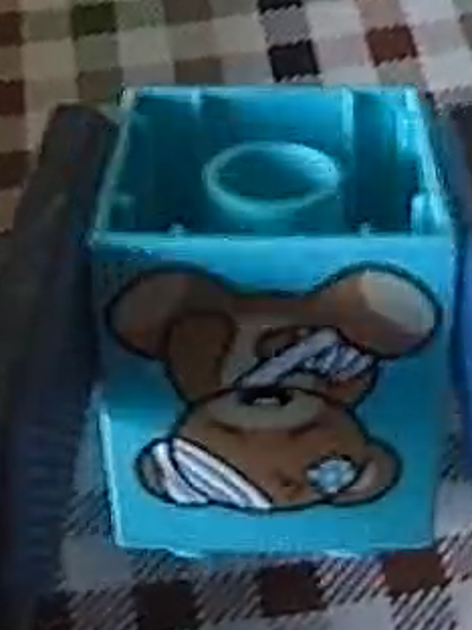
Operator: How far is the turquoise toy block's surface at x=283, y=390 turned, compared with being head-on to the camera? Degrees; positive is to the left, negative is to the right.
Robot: 2
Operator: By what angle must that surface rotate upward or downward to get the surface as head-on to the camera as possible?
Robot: Turn it 34° upward
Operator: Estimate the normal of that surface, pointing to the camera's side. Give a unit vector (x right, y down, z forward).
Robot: x=-0.07, y=0.50, z=-0.86
